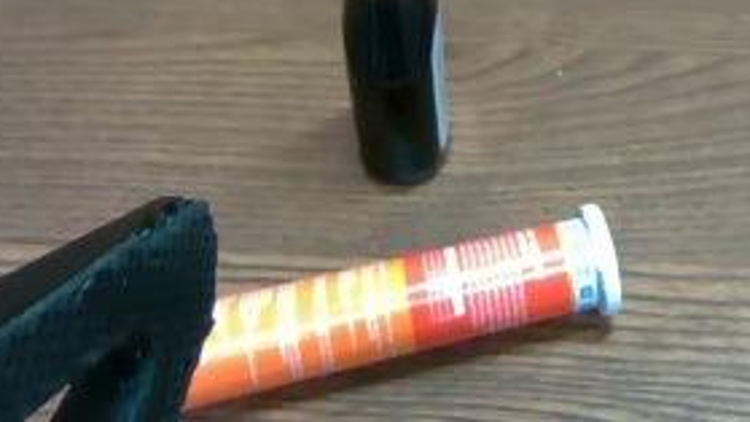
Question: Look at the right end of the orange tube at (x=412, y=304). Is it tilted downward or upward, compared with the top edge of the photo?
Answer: upward

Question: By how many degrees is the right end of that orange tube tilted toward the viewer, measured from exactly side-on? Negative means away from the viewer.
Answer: 3

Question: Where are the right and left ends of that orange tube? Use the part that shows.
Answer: (x=614, y=253) and (x=180, y=361)

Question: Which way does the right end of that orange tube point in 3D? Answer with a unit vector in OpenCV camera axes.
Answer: x=0.98, y=-0.18, z=-0.07

